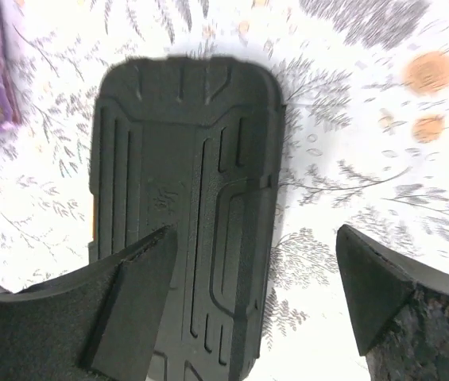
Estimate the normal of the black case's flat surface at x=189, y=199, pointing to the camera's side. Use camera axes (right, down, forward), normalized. (-0.38, 0.10, -0.92)
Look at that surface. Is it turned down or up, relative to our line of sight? down
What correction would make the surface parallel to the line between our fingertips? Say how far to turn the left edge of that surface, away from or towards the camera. turn it towards the camera by 16 degrees
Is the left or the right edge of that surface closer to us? the right edge
